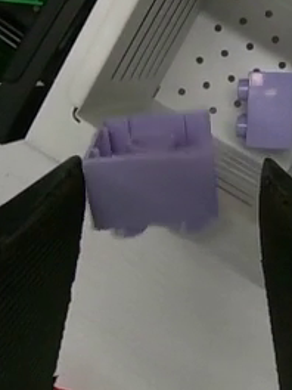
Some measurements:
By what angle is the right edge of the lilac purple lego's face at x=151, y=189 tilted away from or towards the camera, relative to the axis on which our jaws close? towards by 5 degrees
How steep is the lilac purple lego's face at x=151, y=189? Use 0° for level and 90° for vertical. 14 degrees
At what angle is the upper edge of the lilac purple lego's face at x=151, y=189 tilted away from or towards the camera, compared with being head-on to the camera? towards by 26 degrees
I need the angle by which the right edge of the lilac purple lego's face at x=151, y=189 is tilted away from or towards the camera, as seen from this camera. towards by 10 degrees
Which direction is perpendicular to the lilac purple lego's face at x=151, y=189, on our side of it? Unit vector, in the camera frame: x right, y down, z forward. [-0.16, 0.44, -0.88]
